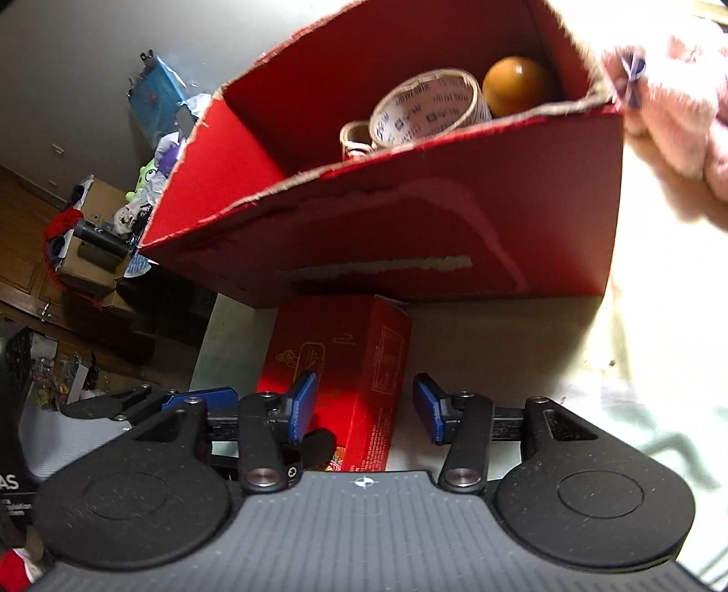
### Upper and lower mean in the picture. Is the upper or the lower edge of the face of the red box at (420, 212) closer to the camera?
the upper edge

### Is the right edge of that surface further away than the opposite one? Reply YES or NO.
NO

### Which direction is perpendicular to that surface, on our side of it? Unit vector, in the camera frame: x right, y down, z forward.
x=-0.16, y=0.93, z=-0.33

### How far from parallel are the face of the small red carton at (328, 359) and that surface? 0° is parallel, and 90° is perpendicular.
89 degrees

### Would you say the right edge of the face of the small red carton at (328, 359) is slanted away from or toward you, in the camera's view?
toward me

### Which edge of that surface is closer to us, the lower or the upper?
the lower edge

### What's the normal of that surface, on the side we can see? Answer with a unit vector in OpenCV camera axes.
x=-0.56, y=-0.35, z=-0.76

